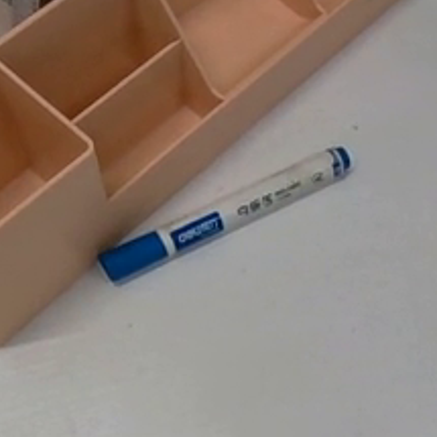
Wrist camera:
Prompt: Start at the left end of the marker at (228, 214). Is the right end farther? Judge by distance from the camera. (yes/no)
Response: Yes.

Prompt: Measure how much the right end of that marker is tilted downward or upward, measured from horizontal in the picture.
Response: 25 degrees up.

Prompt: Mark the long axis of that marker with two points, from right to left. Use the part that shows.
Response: (350, 157) and (104, 272)

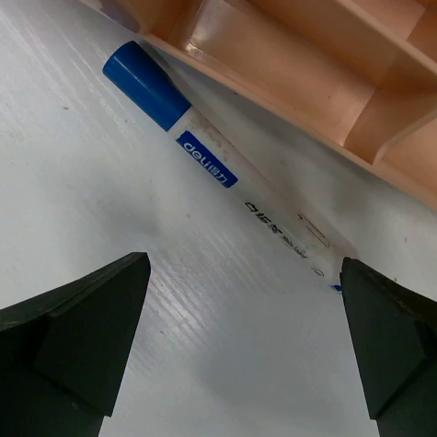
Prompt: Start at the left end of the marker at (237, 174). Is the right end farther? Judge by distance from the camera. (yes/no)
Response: Yes.

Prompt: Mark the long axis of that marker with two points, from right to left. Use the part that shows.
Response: (347, 284) and (114, 52)

